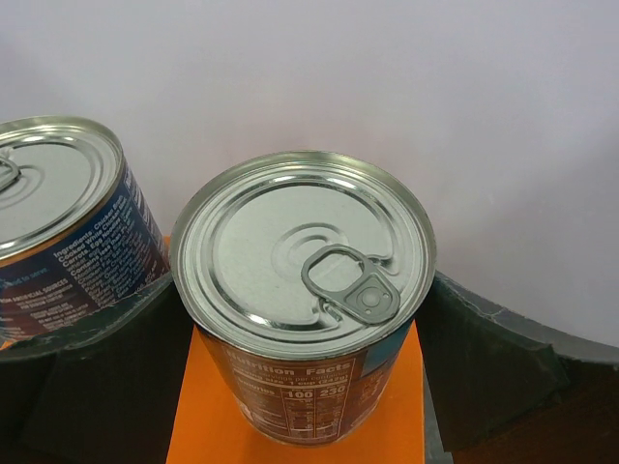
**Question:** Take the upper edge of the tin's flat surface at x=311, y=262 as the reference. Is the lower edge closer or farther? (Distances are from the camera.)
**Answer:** closer

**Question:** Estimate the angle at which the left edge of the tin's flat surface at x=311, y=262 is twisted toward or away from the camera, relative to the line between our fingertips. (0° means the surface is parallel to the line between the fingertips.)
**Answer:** 0°

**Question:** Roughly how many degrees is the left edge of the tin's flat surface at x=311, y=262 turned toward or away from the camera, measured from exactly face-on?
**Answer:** 0°

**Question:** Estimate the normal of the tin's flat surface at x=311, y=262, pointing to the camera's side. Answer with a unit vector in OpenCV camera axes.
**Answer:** [0.00, -0.60, -0.80]

